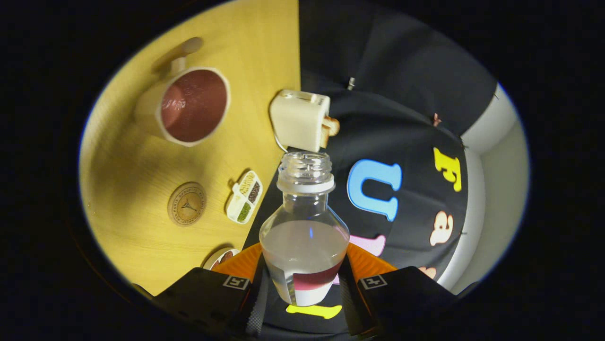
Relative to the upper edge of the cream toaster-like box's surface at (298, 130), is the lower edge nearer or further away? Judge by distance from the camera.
further away
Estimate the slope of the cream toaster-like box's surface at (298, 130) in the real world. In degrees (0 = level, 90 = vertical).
83°
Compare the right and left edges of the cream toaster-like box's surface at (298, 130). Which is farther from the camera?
the left edge
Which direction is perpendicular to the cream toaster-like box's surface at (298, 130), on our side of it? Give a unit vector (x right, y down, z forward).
(-0.33, 0.84, -0.44)
